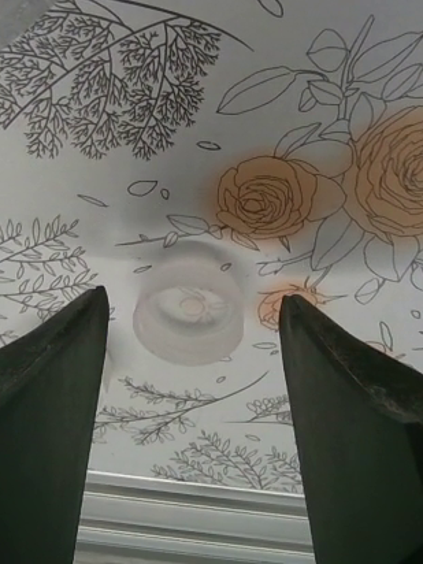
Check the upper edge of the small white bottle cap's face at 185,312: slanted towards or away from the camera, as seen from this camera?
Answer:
towards
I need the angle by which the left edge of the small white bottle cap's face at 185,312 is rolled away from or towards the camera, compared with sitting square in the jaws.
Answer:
away by 4°
